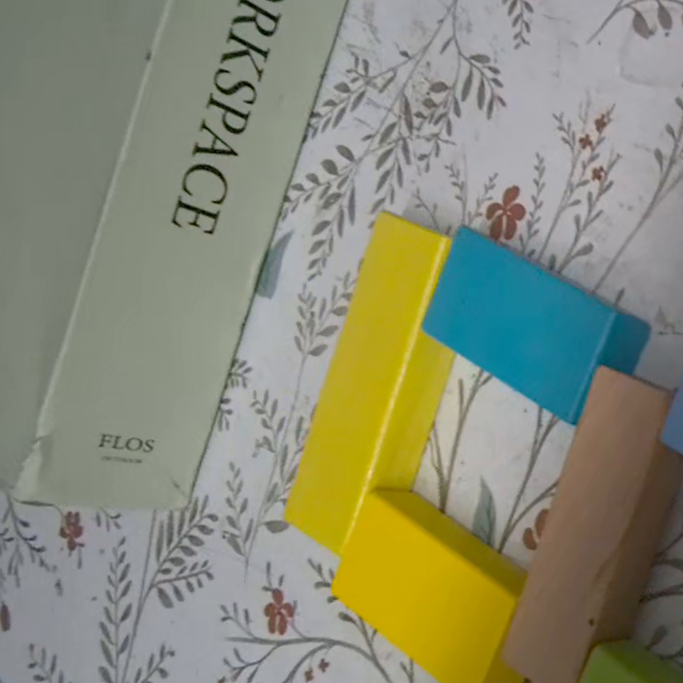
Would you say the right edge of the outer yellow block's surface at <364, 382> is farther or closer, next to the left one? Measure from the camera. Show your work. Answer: Normal (right, down, forward): x=-0.80, y=-0.19, z=-0.56
Result: closer
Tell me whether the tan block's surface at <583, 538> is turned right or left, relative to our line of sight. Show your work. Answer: Normal (right, down, forward): x=-0.80, y=-0.19, z=-0.57
Result: left
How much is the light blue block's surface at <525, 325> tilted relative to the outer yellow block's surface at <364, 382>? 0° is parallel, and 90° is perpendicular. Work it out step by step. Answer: Normal (right, down, forward): x=-0.80, y=-0.17, z=-0.57
Other normal: x=-0.80, y=-0.19, z=-0.56
Result: 1°
